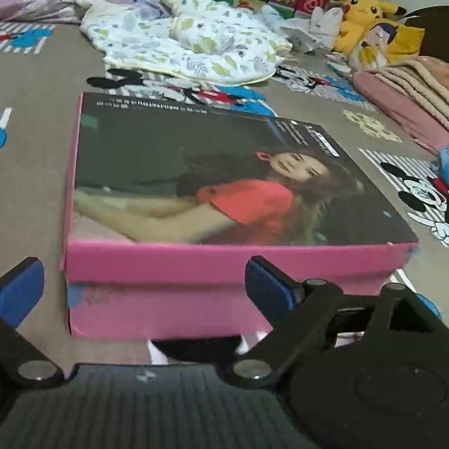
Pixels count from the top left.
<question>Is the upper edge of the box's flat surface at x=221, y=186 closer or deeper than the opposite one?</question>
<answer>Deeper</answer>
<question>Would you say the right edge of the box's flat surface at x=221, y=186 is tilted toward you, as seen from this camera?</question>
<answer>No</answer>
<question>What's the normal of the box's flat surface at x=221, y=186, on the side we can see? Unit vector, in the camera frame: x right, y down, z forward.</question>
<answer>(0.31, -0.73, -0.62)</answer>
